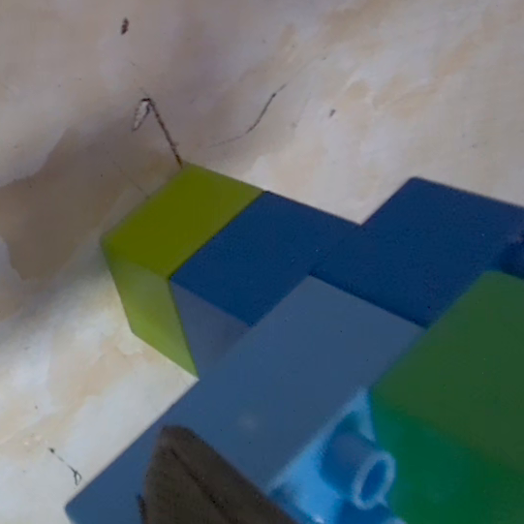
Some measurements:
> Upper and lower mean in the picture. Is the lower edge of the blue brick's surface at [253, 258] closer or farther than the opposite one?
closer
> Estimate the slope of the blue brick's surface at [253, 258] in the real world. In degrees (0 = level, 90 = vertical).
89°
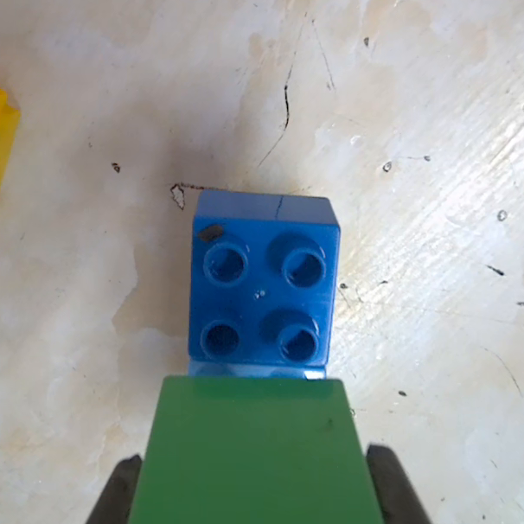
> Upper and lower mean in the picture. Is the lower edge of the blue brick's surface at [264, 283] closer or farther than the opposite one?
farther
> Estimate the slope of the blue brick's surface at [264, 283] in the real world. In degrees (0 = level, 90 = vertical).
2°
